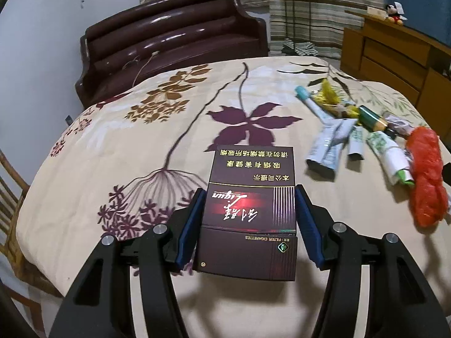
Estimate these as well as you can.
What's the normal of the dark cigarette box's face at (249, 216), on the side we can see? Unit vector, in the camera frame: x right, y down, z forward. [-0.13, -0.54, -0.83]
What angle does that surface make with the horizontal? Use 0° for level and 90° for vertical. 6 degrees
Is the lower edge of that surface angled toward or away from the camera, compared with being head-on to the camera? toward
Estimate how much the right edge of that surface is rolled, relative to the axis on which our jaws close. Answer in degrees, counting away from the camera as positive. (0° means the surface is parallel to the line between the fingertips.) -3
